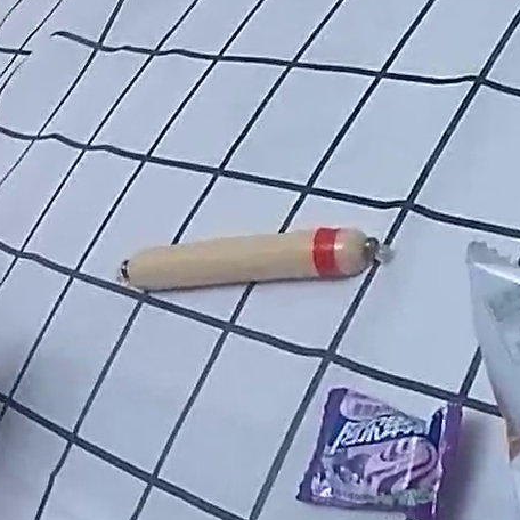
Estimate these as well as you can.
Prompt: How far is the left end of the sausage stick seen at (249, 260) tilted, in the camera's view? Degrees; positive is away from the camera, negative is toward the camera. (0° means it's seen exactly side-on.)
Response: 34

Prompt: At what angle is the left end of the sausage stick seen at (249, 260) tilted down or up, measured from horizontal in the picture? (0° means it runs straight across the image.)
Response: 5 degrees down.

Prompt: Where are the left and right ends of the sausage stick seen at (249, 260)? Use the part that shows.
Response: (120, 272) and (380, 250)

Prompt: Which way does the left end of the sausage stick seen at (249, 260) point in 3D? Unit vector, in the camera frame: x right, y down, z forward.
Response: (-0.85, 0.06, 0.53)

